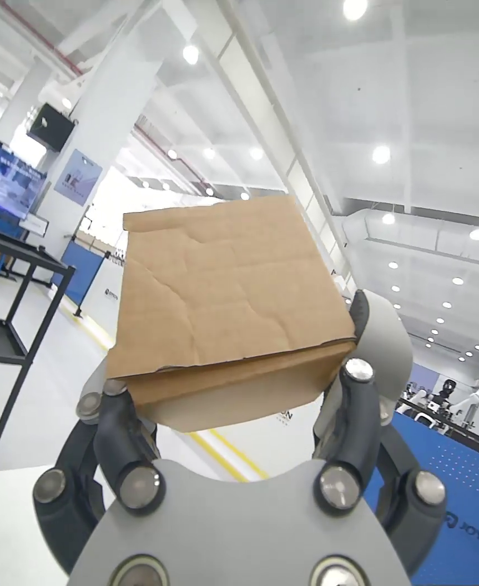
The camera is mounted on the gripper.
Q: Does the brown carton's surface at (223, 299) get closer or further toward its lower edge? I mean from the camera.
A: closer
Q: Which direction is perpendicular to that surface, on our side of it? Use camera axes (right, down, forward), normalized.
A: x=-0.03, y=-0.56, z=-0.83
